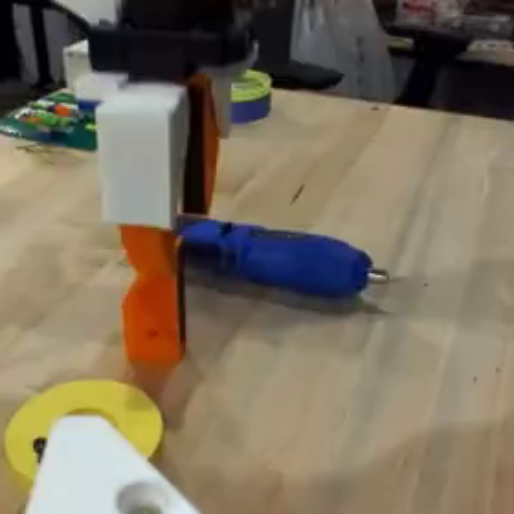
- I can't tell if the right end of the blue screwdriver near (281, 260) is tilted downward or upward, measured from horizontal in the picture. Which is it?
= down
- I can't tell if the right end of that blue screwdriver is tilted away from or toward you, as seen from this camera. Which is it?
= toward
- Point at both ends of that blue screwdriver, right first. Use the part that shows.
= (387, 282) and (176, 238)
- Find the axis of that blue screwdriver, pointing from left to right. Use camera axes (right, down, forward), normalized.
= x=0.94, y=0.20, z=-0.28
